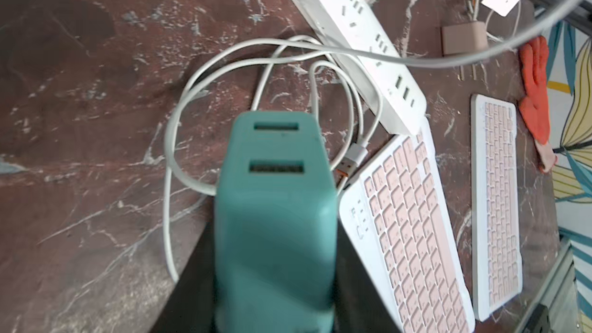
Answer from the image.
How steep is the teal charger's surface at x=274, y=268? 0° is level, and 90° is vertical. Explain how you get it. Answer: Normal (right, down, forward): [0.08, 0.50, -0.86]
Up: [0.66, 0.17, -0.73]
Result: 40°
